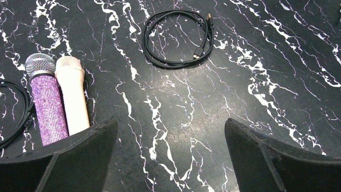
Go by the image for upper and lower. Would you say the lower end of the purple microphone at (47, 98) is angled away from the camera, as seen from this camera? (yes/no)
no

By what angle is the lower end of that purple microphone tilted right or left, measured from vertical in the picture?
right by 13 deg

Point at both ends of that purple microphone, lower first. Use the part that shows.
(57, 142) and (36, 53)

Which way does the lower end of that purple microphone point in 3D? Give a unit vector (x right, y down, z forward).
(0.39, 0.87, -0.29)

